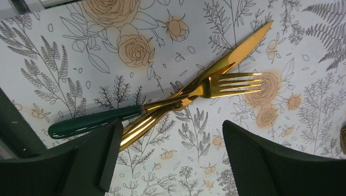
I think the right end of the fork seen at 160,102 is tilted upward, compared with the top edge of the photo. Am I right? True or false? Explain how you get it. Ends: right 261,73; left 48,134
Result: True
